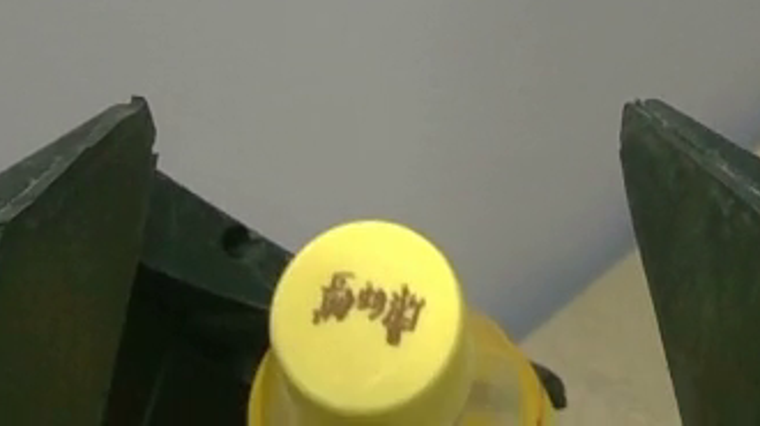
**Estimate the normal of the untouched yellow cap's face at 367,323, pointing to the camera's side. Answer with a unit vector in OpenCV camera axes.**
(-0.12, -0.30, -0.95)

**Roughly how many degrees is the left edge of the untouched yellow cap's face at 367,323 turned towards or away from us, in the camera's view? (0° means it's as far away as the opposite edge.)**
8° away

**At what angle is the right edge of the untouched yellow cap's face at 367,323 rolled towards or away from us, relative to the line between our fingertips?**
6° towards

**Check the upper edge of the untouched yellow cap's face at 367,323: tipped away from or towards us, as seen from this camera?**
away

